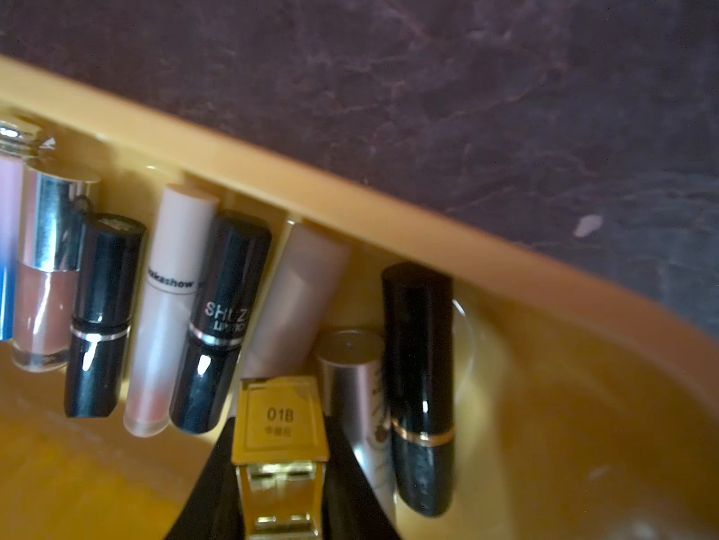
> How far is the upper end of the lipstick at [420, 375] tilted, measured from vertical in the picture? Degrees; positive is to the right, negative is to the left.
-3
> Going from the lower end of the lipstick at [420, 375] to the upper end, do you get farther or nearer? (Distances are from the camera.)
Nearer.
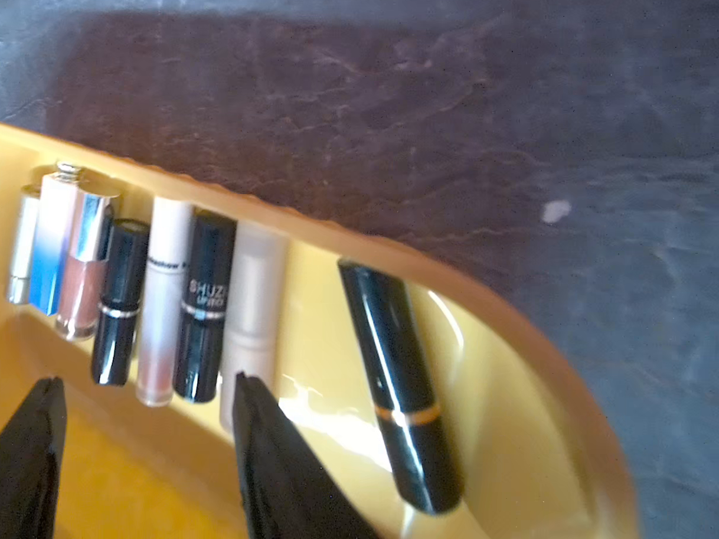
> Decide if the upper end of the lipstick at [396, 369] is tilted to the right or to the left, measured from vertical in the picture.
Left.
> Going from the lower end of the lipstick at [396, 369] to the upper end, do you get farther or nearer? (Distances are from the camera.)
Nearer.
